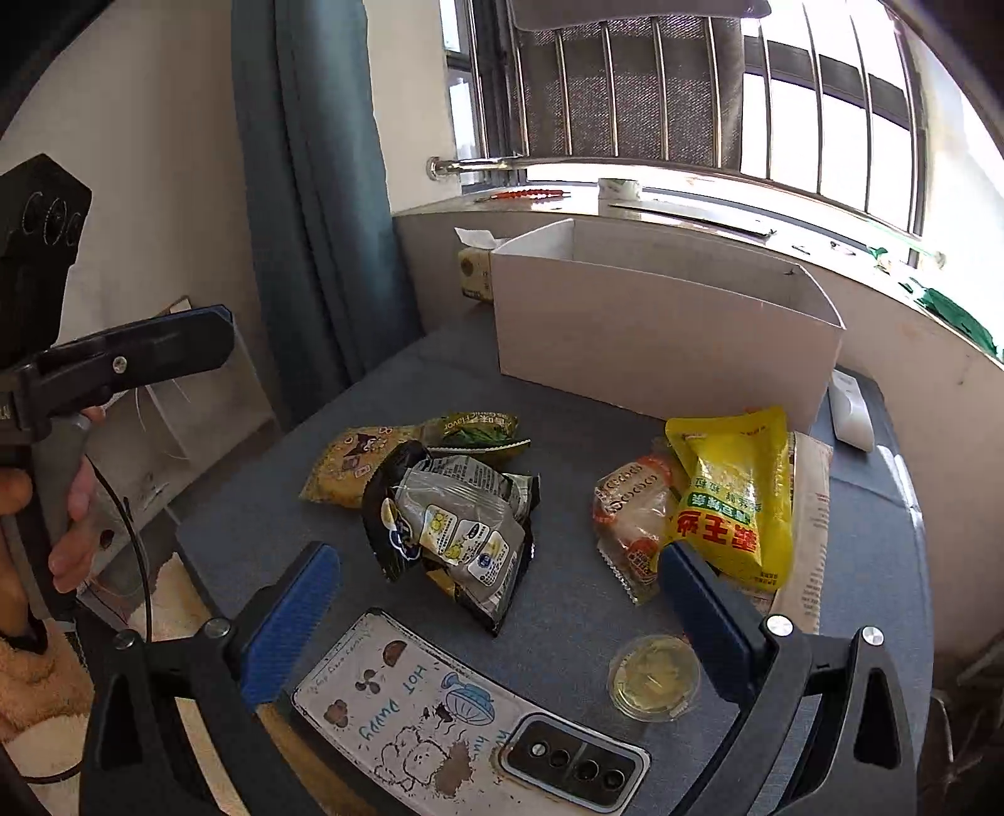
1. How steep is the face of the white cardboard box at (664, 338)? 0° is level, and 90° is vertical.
90 degrees.
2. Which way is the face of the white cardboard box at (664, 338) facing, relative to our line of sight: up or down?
Down.
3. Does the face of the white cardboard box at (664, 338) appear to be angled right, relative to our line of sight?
No.
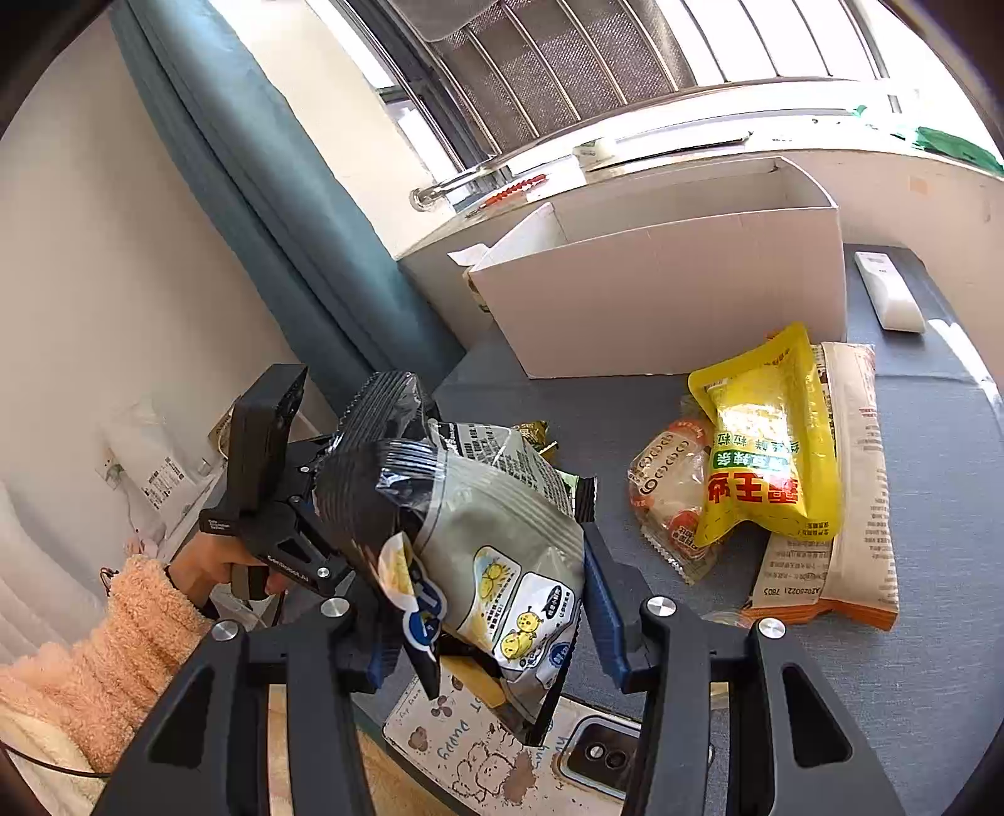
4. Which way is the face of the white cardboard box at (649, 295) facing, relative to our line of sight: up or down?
Down.
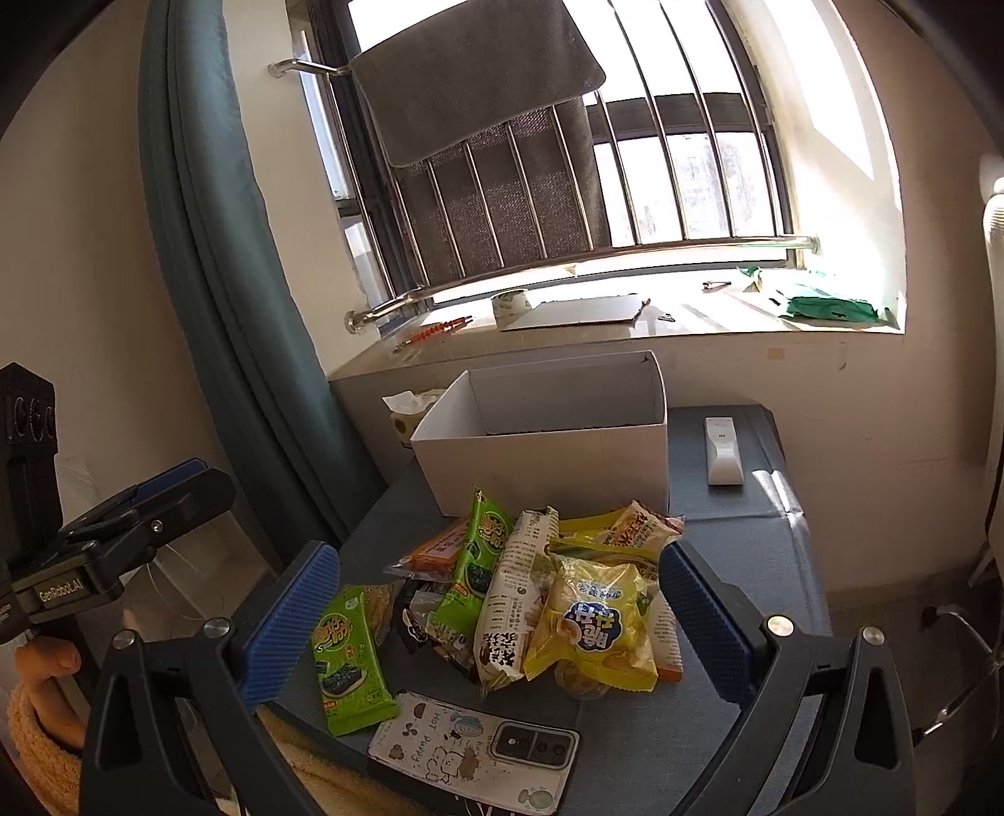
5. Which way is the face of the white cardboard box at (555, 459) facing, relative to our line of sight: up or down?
Down.
